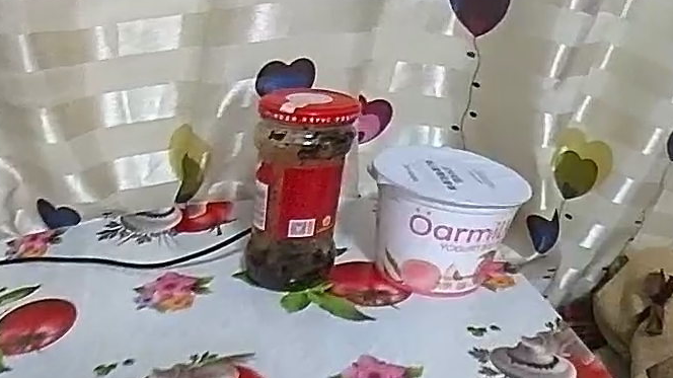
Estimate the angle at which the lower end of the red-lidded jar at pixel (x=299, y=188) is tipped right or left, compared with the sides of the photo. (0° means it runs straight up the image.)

8 degrees left

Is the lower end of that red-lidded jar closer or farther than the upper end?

farther

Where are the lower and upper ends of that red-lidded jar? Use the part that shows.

(x=287, y=290) and (x=316, y=88)

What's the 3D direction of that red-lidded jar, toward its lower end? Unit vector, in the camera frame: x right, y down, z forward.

(-0.13, 0.92, 0.38)

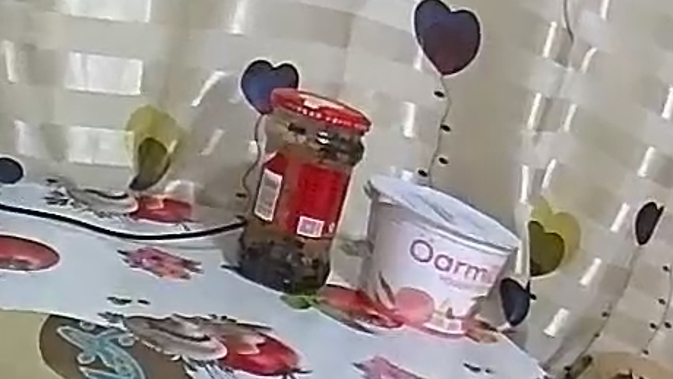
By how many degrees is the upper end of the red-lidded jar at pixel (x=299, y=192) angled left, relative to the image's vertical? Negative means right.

-16

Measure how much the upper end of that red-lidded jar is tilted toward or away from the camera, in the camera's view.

13 degrees toward

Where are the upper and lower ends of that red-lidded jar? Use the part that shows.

(x=325, y=97) and (x=271, y=287)

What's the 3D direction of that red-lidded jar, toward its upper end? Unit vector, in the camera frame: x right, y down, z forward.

(0.31, -0.93, -0.20)

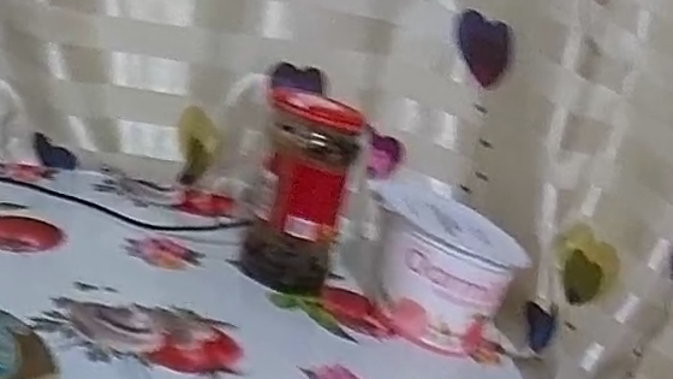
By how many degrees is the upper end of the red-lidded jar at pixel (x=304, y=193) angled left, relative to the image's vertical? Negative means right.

-14

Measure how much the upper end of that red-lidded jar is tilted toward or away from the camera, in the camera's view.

18 degrees toward

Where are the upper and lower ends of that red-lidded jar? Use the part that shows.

(x=326, y=97) and (x=279, y=289)

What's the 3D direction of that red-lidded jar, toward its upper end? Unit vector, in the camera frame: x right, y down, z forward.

(0.29, -0.91, -0.29)

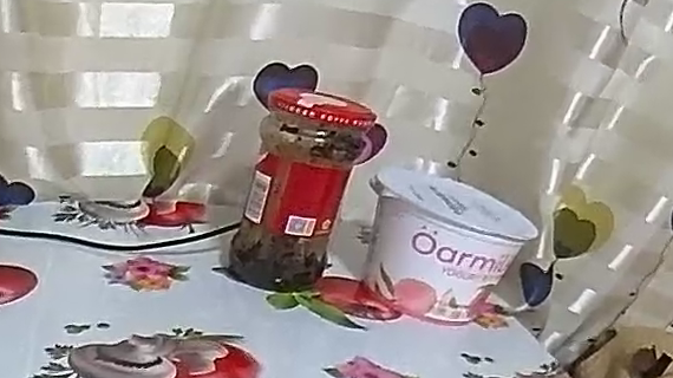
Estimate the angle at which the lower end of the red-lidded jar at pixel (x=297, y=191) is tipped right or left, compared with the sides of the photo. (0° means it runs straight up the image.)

17 degrees left

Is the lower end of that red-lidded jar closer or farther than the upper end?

farther

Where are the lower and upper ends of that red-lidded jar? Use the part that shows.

(x=268, y=290) and (x=328, y=94)

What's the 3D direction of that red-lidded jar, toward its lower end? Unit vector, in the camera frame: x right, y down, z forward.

(-0.28, 0.92, 0.27)

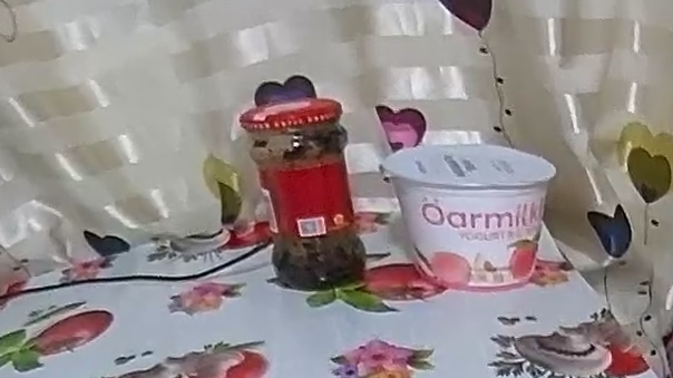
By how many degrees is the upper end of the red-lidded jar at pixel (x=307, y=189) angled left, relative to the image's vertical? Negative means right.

10

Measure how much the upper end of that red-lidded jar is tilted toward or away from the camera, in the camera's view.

18 degrees toward

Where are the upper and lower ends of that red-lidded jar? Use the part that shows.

(x=288, y=91) and (x=323, y=289)

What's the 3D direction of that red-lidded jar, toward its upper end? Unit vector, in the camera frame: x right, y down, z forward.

(-0.11, -0.95, -0.30)

